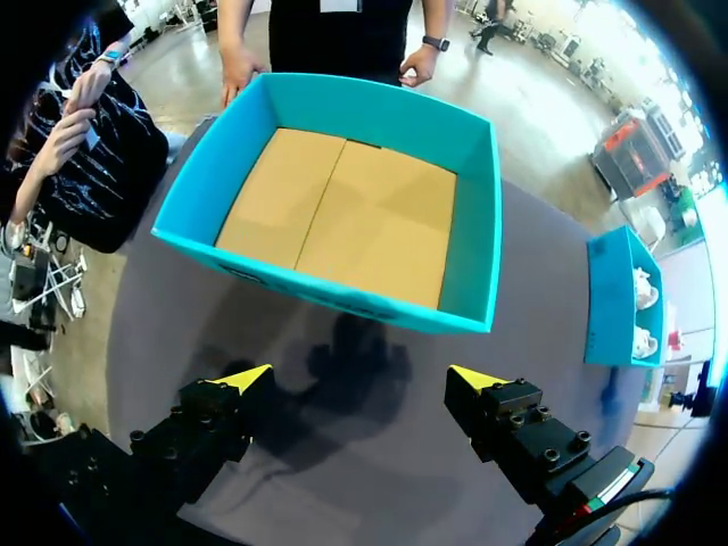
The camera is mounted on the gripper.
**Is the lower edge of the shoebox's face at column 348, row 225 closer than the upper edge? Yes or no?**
Yes

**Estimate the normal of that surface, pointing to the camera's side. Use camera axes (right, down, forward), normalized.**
[0.08, -0.22, -0.97]

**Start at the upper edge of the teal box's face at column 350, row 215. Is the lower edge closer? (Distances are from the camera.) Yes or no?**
Yes

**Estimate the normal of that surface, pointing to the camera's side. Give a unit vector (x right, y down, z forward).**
[0.08, -0.22, -0.97]

